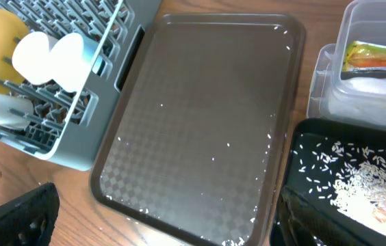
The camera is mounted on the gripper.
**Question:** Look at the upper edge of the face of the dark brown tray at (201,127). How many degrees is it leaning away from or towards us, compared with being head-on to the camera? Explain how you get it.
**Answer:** Normal (right, down, forward): [-0.23, -0.31, -0.92]
Result: Away by 17 degrees

